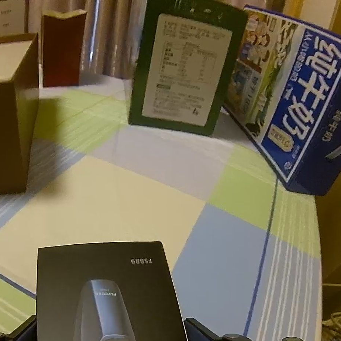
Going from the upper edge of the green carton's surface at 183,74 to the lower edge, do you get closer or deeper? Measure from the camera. deeper
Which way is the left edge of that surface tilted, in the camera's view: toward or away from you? toward
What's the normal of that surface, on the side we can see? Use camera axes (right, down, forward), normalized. (0.12, 0.60, -0.79)
